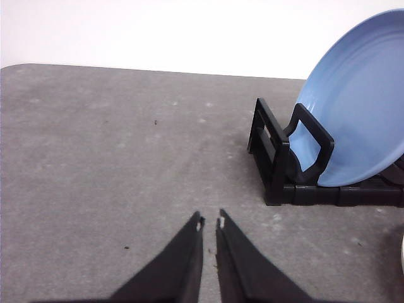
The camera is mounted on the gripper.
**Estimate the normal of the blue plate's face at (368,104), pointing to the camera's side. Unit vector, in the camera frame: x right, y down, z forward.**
(-0.92, -0.31, -0.23)

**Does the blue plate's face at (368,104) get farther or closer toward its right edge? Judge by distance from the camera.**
closer

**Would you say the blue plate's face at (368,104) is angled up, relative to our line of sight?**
yes

